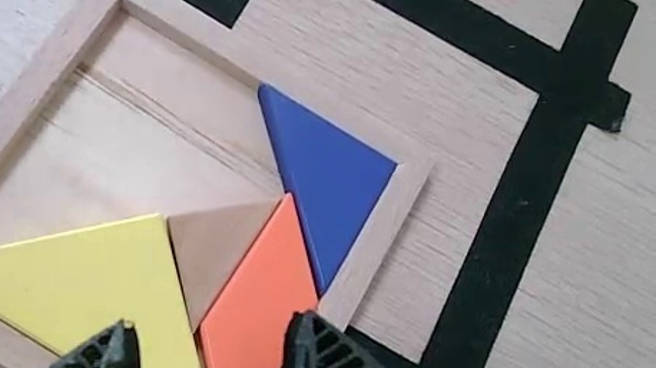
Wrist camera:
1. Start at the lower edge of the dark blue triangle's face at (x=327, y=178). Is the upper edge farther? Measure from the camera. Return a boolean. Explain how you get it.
Normal (right, down, forward): [0.31, -0.31, -0.90]
Result: true
